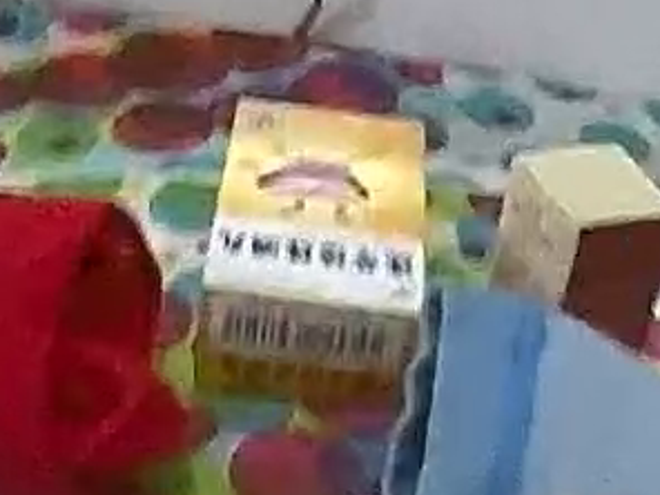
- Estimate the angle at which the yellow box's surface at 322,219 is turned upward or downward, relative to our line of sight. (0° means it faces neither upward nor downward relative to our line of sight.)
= up by 55°
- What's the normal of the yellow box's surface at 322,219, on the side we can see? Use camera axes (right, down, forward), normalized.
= (0.12, -0.80, -0.59)
